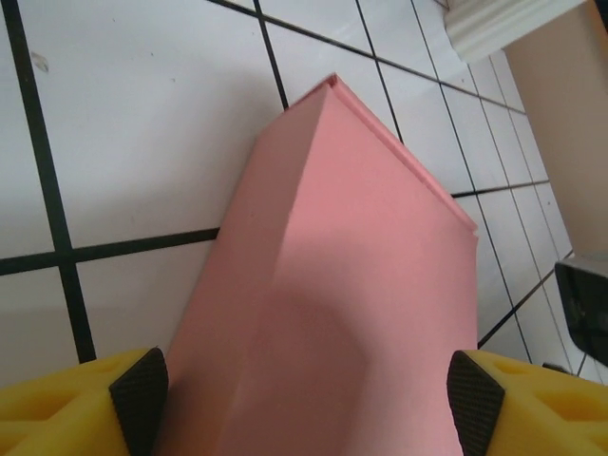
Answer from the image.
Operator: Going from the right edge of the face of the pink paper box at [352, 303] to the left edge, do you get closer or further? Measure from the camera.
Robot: closer
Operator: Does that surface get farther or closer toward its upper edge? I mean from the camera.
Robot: farther
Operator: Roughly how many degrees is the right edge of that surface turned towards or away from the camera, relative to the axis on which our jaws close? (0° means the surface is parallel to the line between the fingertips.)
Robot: away from the camera by 43 degrees
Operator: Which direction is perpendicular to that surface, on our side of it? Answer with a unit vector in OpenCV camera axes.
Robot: [0.68, -0.24, -0.70]
